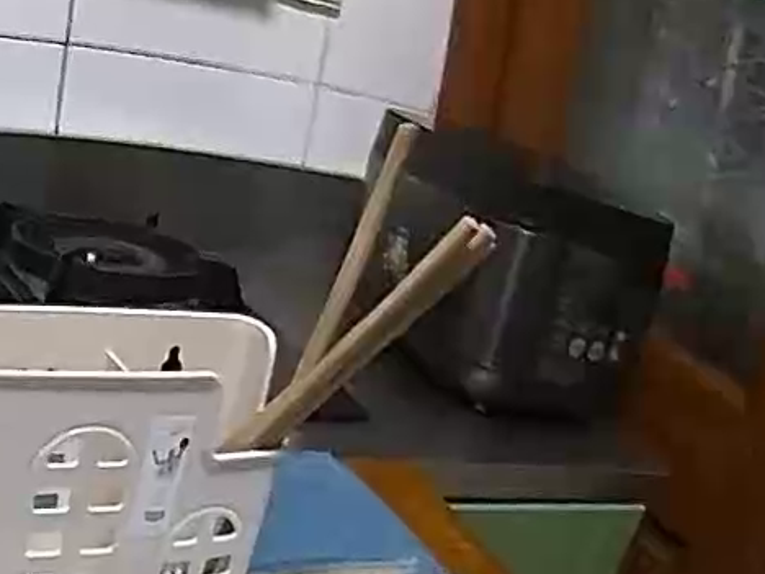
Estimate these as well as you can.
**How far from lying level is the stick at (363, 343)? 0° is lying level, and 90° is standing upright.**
59 degrees

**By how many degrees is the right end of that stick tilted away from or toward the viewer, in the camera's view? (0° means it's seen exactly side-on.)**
toward by 21 degrees

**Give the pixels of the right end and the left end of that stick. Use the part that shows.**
(487, 227) and (235, 457)

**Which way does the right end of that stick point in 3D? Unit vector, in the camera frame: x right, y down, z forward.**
(0.70, -0.64, -0.30)

